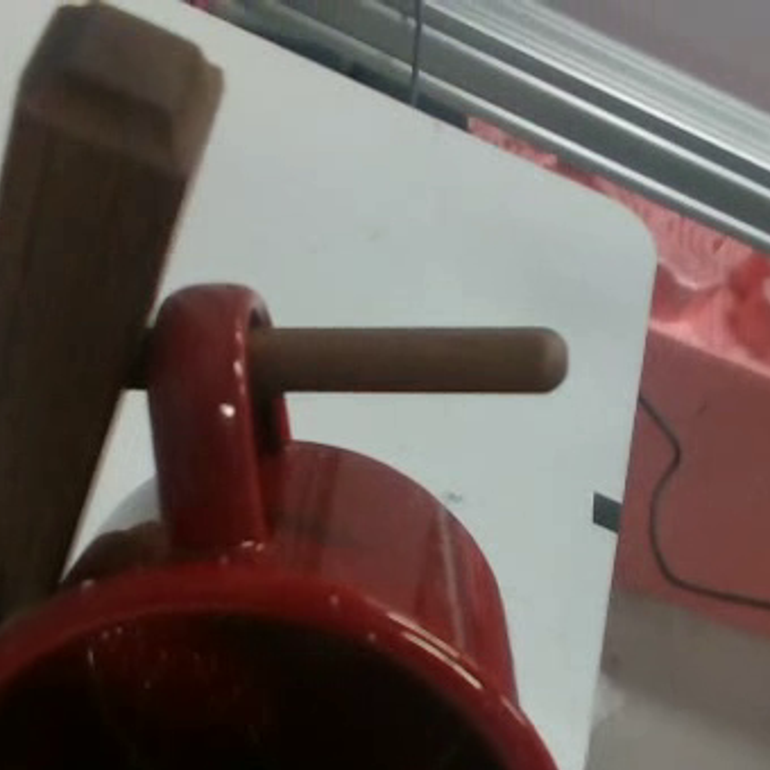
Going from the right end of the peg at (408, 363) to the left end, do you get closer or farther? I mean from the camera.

farther

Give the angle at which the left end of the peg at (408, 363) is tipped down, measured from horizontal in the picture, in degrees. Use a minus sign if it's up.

0

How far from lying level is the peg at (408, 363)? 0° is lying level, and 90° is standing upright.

30 degrees

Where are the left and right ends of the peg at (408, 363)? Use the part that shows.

(250, 361) and (569, 364)

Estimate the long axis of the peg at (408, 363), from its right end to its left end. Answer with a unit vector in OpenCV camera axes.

[-0.97, -0.01, 0.25]

